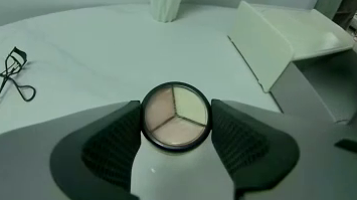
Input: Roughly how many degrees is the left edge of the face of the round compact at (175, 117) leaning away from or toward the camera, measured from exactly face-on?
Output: 2° toward the camera
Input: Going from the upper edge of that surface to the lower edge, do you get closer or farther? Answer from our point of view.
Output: Closer
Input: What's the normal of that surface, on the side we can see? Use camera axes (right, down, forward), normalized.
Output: (0.04, -0.37, -0.93)
